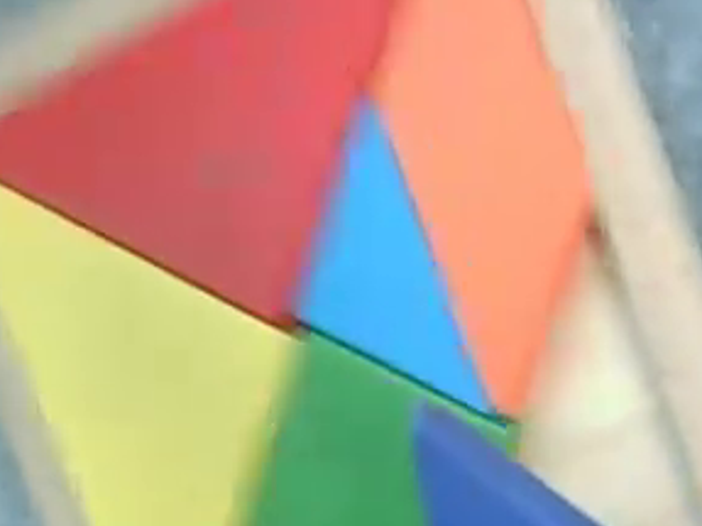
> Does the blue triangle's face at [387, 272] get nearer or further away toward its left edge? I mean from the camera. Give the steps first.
Normal (right, down, forward): x=-0.51, y=-0.01, z=-0.86
Result: Further away.
